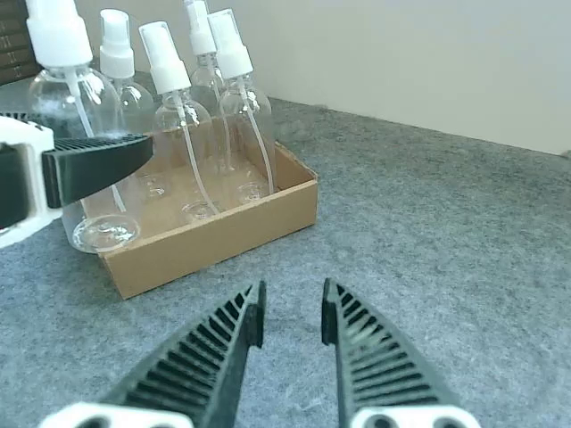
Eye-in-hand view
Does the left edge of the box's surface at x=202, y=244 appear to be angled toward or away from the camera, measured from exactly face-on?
Toward the camera.
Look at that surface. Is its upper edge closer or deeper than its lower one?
Closer.
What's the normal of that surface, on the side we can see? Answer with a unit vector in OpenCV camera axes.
x=0.48, y=0.56, z=-0.67
